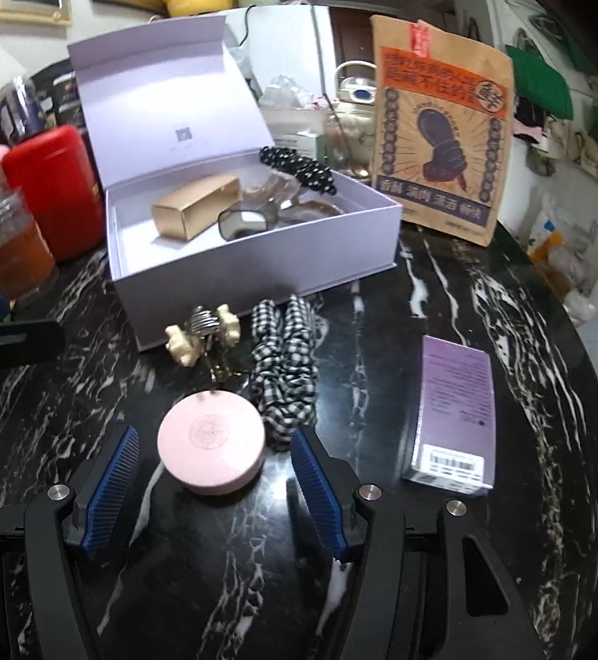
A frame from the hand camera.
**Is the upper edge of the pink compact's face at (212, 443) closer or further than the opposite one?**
further

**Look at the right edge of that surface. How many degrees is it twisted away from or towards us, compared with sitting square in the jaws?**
towards by 10°

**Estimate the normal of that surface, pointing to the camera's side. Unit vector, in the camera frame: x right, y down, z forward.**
(0.03, -0.69, -0.72)

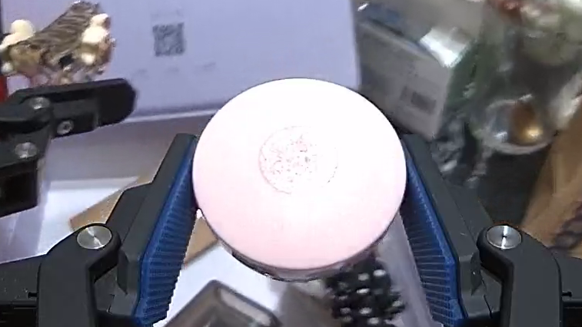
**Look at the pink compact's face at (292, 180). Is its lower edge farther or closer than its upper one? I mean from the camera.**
closer

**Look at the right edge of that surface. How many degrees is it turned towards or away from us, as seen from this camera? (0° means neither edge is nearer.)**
towards by 2°

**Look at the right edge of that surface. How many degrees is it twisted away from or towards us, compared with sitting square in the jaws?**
towards by 1°

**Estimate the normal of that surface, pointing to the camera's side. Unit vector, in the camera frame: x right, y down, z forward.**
(-0.03, -0.36, -0.93)

